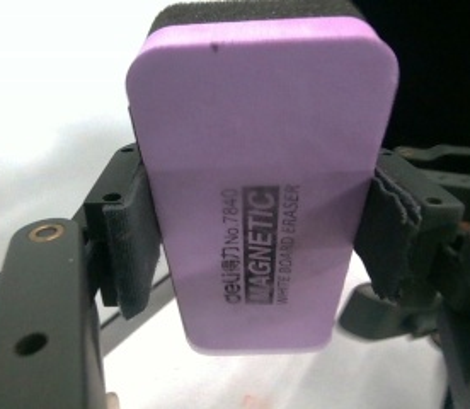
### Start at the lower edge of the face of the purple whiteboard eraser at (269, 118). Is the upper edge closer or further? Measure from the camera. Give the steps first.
Normal (right, down, forward): x=-0.04, y=0.59, z=-0.81
Result: Closer

